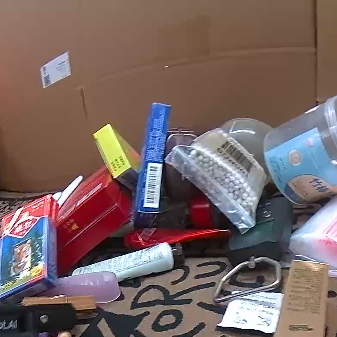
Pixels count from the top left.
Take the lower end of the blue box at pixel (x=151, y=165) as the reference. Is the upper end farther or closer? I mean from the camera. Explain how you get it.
Ends: upper (x=161, y=103); lower (x=146, y=228)
Axis, lower to upper (right, down, forward): (0.07, -0.91, 0.42)
Result: farther
